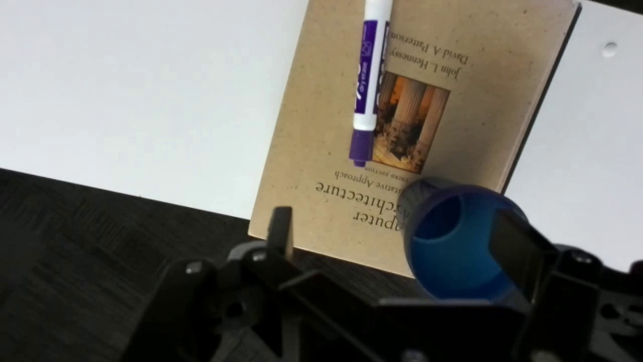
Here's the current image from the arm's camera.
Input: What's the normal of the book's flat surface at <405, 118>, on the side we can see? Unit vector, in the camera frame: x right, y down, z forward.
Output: (0.01, 0.22, -0.98)
